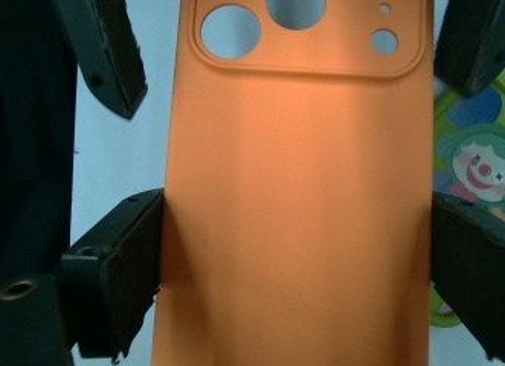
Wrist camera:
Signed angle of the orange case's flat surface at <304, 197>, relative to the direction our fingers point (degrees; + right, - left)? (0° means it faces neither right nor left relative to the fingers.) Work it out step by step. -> Normal (right, down, forward): [-0.03, -0.09, -1.00]
Fingers: [0.02, -0.31, 0.95]
Result: -1
